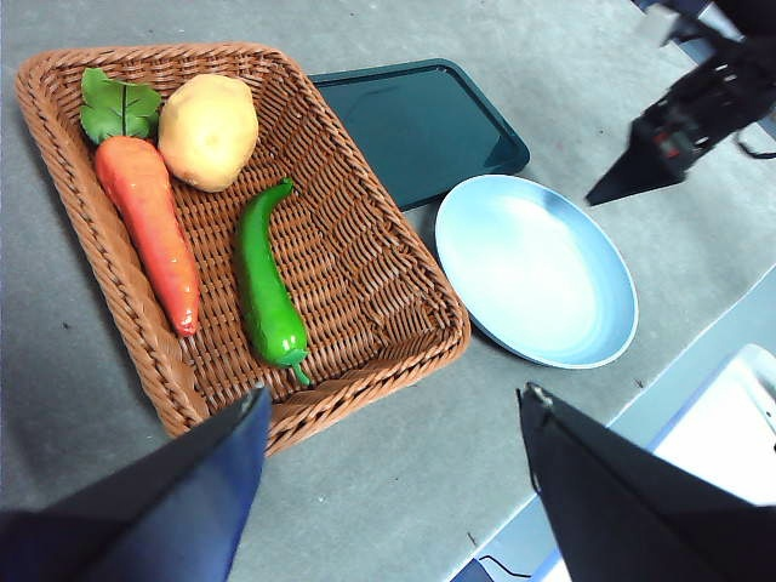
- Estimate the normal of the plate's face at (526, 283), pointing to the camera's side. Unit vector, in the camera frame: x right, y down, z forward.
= x=0.35, y=-0.52, z=-0.78
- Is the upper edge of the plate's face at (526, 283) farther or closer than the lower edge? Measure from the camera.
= Farther
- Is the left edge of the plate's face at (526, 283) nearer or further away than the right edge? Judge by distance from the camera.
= Nearer
